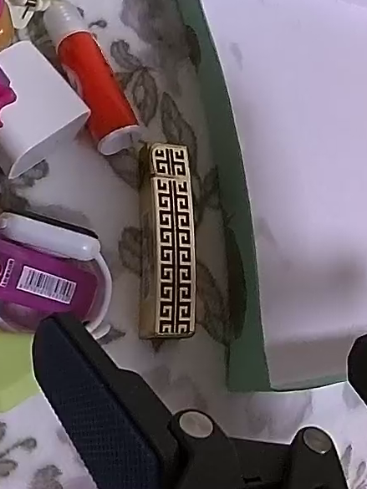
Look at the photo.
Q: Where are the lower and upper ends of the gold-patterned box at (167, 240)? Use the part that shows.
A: (164, 338) and (162, 141)
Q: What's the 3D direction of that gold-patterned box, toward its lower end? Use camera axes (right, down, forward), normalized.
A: (0.04, 0.97, -0.25)
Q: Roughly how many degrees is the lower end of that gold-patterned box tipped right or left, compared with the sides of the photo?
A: right by 1 deg
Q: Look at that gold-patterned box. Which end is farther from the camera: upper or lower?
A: upper
